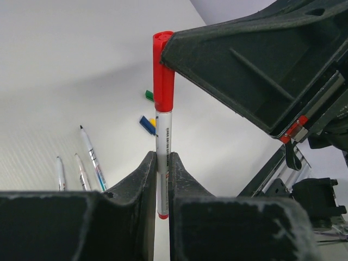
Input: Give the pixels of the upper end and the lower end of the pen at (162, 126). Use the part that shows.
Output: (162, 31) and (163, 218)
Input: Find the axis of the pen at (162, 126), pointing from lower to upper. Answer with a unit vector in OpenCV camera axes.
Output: [0.02, -0.88, -0.48]
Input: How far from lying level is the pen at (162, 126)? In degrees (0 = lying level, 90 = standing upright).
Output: 47 degrees
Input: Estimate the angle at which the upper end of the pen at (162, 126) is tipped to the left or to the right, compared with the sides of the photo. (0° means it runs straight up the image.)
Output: 0 degrees
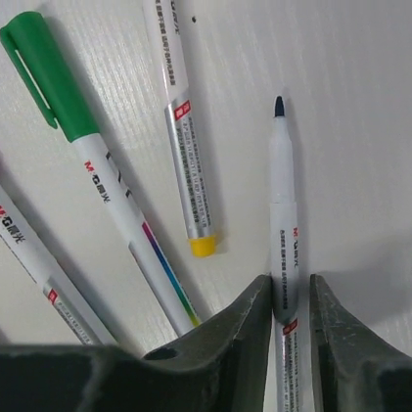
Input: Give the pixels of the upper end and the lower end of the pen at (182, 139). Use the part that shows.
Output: (157, 0) and (204, 256)
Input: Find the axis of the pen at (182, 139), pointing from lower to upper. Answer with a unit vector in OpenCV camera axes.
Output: [-0.16, -0.98, -0.13]
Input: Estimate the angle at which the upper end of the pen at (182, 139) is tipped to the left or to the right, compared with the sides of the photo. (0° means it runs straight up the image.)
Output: 10 degrees to the left
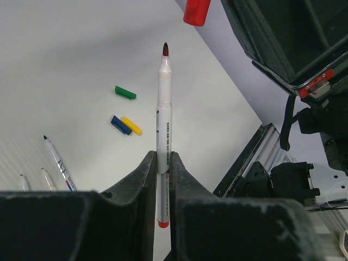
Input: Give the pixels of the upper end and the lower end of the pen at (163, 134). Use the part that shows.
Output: (165, 42) and (162, 227)
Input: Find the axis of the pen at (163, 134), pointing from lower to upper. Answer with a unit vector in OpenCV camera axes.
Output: [0.03, -0.94, -0.34]
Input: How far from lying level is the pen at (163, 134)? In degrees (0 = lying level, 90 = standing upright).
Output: 38 degrees
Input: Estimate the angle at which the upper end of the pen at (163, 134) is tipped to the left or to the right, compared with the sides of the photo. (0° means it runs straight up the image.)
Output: 1 degree to the right
